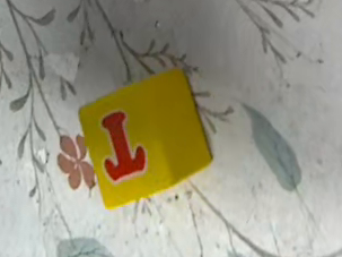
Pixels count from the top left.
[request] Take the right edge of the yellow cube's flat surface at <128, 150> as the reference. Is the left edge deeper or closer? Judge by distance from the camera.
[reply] deeper
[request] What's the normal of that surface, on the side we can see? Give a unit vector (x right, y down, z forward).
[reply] x=-0.65, y=0.24, z=-0.72
